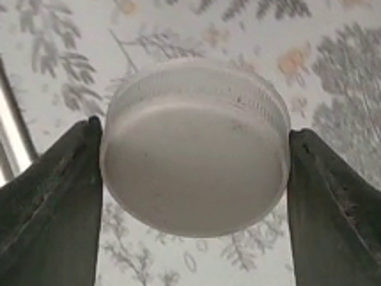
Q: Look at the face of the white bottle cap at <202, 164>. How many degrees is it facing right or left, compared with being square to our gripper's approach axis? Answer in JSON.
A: {"direction": "left", "degrees": 3}
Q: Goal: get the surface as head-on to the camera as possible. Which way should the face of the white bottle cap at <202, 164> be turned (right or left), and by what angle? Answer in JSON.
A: {"turn": "right", "degrees": 4}
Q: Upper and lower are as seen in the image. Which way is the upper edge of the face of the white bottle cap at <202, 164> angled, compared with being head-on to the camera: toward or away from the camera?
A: Toward.
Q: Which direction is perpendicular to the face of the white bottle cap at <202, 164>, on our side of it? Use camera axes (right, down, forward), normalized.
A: (-0.06, 0.59, -0.80)
